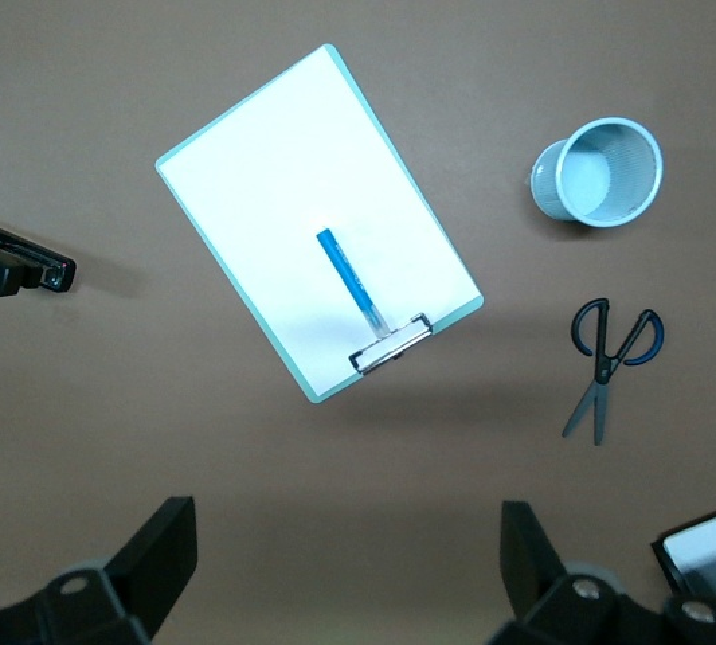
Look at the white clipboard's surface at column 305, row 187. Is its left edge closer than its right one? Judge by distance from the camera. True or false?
false
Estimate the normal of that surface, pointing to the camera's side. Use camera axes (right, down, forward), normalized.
(-0.10, 0.16, -0.98)
